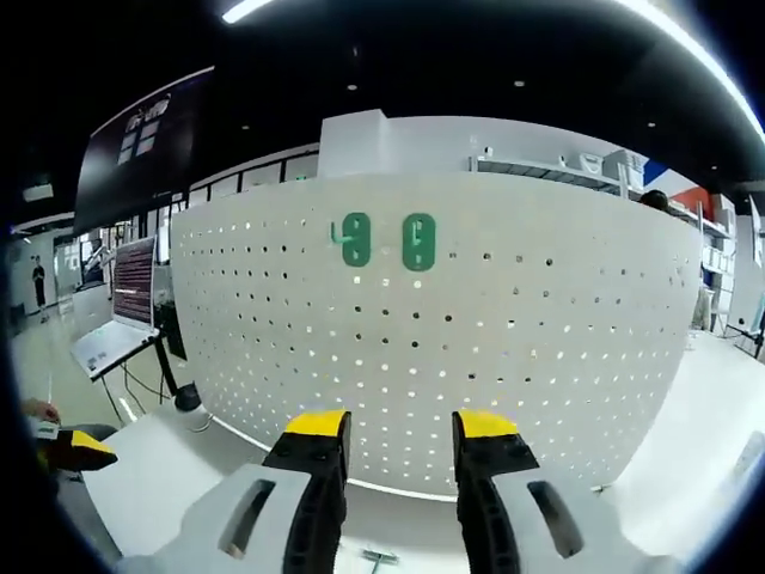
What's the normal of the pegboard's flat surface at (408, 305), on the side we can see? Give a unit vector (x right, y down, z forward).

x=-0.29, y=0.19, z=-0.94

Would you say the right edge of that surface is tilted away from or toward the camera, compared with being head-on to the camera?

Toward.

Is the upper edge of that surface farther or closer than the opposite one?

Closer.

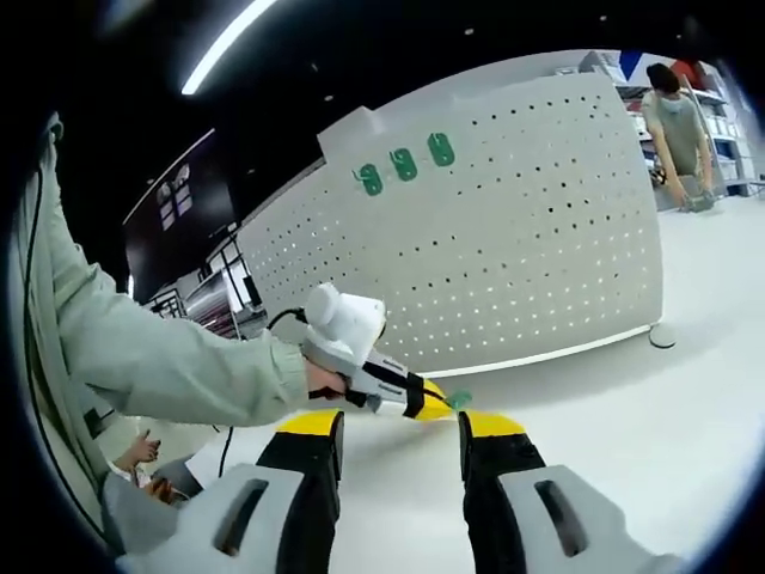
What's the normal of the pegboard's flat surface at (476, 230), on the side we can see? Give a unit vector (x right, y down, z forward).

x=-0.40, y=0.34, z=-0.85

